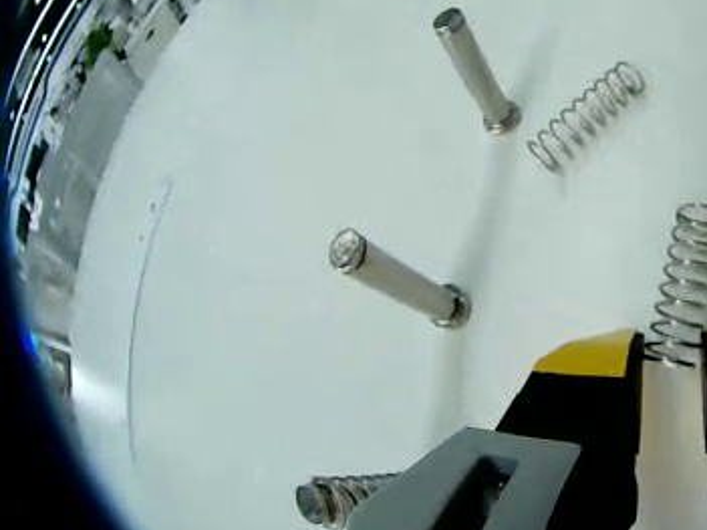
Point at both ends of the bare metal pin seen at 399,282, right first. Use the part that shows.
468,316 and 332,242
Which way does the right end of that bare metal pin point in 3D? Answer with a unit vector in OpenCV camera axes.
(0.65, 0.32, 0.69)
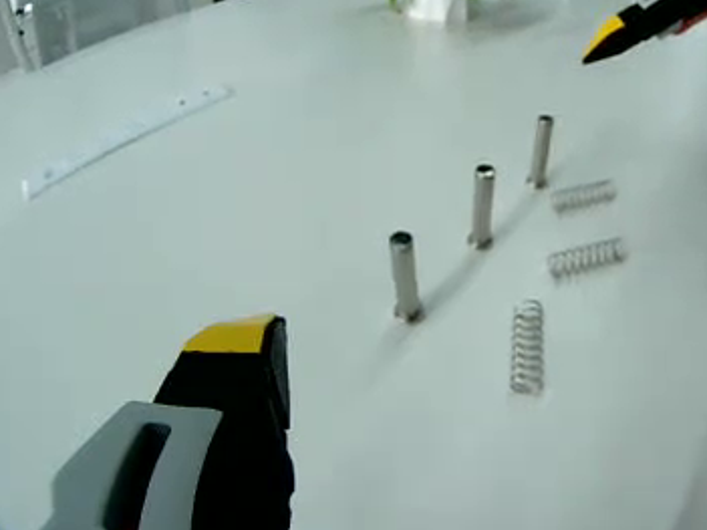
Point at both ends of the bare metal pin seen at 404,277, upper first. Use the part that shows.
399,232 and 411,321
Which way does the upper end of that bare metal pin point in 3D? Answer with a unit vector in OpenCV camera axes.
(-0.15, -0.69, -0.71)
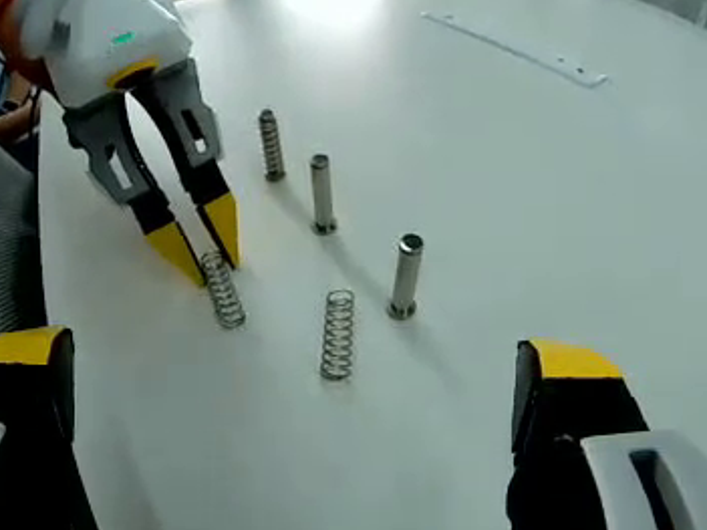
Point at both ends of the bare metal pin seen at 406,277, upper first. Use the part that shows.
412,234 and 399,319
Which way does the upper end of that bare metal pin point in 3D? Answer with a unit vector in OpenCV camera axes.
(0.00, -0.64, -0.76)
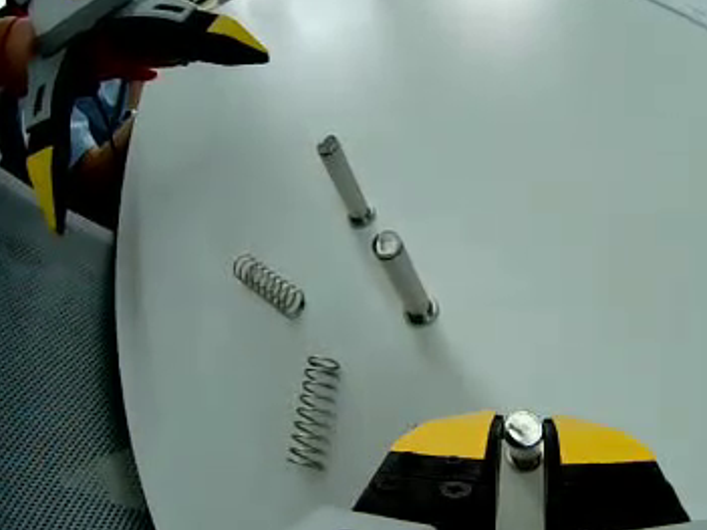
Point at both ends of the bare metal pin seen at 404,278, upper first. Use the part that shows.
381,232 and 428,323
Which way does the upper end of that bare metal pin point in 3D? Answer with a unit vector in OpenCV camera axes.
(-0.35, -0.54, -0.77)
